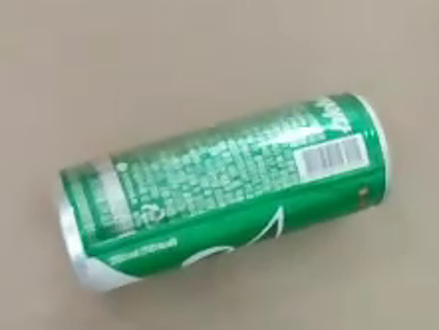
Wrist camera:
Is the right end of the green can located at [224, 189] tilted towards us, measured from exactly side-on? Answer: No
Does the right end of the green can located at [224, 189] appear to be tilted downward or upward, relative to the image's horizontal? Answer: Up
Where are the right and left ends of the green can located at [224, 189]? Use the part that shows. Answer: [386, 146] and [63, 239]
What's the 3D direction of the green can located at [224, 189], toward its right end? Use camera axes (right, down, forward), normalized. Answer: x=0.94, y=-0.26, z=0.20
